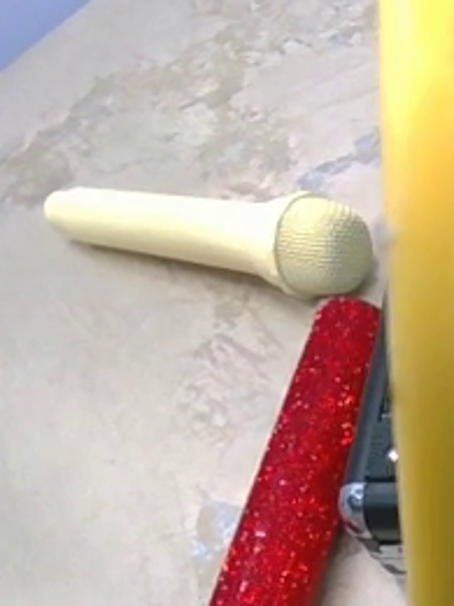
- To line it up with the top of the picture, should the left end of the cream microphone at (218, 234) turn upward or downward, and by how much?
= Turn it 9 degrees down.
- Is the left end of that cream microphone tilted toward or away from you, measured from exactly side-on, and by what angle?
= 53 degrees away.
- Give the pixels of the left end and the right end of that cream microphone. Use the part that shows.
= (45, 208) and (375, 258)
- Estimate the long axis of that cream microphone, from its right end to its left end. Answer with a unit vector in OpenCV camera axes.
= x=-0.63, y=-0.12, z=0.77
